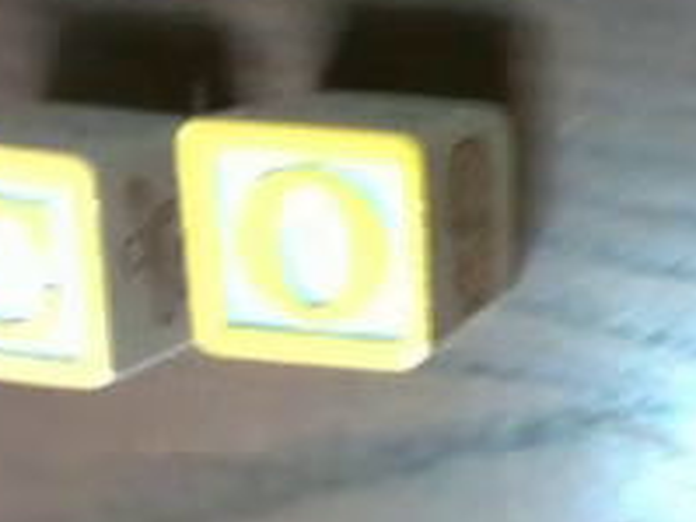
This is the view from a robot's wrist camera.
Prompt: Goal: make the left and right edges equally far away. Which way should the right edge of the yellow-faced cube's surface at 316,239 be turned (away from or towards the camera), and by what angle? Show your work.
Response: Normal (right, down, forward): (-0.46, 0.22, -0.86)
Result: turn it 29 deg away from the camera

